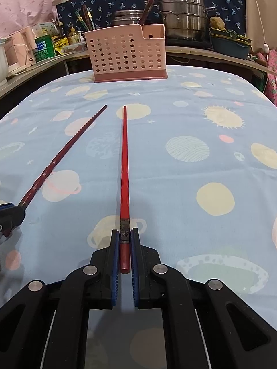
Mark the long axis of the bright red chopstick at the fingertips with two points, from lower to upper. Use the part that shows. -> (125, 273) and (124, 106)
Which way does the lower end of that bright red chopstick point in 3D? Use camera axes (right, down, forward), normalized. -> x=0.05, y=0.74, z=-0.67
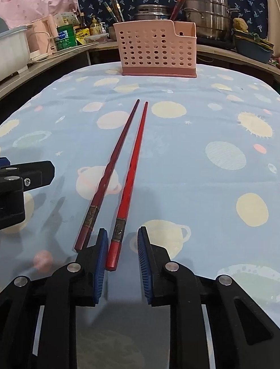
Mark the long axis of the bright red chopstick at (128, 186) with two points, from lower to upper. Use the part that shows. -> (109, 270) and (146, 101)
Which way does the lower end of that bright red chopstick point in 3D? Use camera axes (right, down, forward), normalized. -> x=-0.13, y=0.78, z=-0.62
